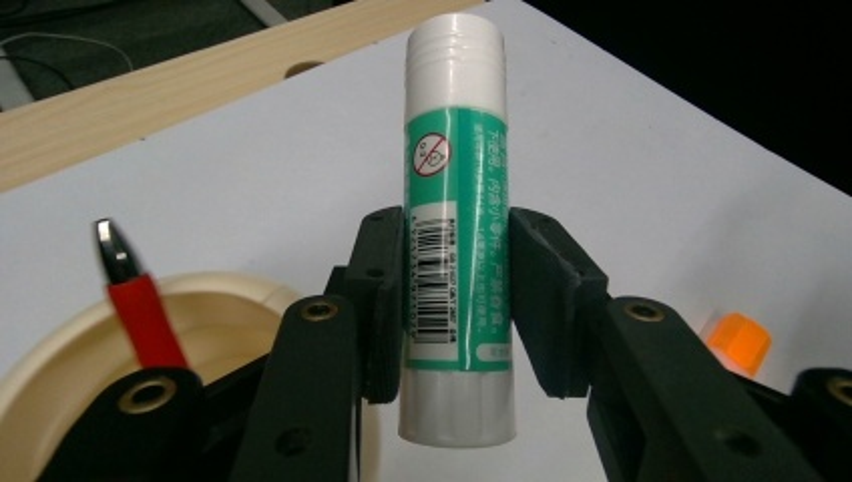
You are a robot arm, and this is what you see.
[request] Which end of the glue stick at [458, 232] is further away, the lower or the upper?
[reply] The upper end
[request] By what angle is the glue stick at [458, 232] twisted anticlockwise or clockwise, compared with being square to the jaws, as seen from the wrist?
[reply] 0 degrees
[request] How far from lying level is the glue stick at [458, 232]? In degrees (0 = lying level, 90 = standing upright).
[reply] 28 degrees
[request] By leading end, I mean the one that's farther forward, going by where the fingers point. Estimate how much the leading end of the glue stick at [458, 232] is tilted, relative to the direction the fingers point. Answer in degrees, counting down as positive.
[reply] -66
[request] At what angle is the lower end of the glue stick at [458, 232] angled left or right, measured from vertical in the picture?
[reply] 0 degrees
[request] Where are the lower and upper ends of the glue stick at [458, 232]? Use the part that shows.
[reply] [460, 446] and [457, 14]
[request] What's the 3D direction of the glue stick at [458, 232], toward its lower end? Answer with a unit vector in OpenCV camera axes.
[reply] (0.00, 0.99, -0.11)
